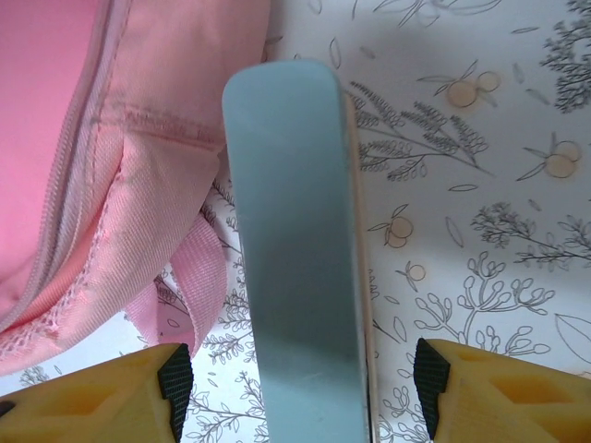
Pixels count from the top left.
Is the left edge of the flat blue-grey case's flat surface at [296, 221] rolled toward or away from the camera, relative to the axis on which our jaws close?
away

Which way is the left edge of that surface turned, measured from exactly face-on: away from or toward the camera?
away

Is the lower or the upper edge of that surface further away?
lower

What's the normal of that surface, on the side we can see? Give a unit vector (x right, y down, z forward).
(-0.15, 0.15, -0.98)

